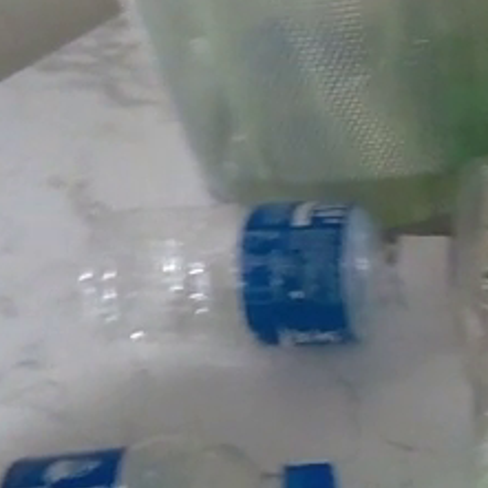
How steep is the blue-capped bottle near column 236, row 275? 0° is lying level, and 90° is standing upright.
2 degrees

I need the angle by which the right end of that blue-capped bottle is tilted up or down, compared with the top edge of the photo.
0 degrees

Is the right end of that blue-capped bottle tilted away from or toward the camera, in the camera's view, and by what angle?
toward by 24 degrees

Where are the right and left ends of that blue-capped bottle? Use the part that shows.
column 383, row 275 and column 80, row 276

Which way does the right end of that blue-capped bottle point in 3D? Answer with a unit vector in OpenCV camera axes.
x=0.92, y=-0.02, z=-0.38

